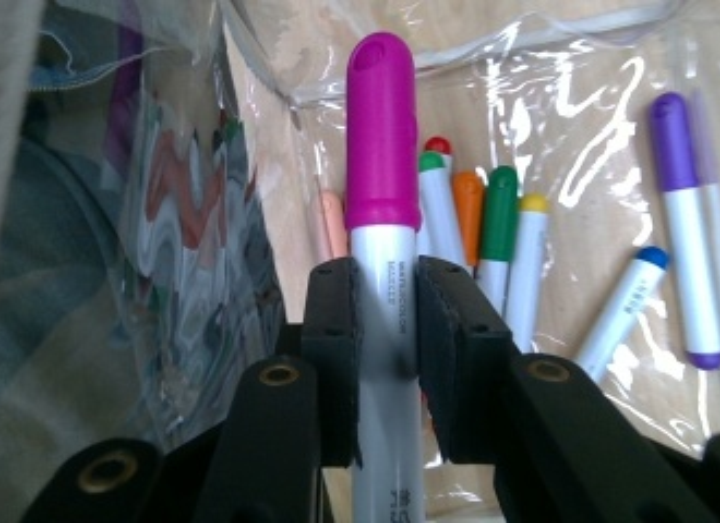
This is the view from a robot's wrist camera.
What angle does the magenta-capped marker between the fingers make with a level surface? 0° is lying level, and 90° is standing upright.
9 degrees.

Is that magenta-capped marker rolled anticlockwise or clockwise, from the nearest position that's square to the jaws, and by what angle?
Anticlockwise by 1 degree.

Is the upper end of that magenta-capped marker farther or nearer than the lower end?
Farther.

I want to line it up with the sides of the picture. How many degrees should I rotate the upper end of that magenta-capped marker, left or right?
Turn it right by 1 degree.

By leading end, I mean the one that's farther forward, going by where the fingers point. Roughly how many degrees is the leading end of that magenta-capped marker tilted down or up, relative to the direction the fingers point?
Up by 64 degrees.

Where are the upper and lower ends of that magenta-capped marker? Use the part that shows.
[380, 33] and [384, 229]

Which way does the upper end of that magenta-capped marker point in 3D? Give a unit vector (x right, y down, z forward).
(-0.01, -0.99, 0.14)

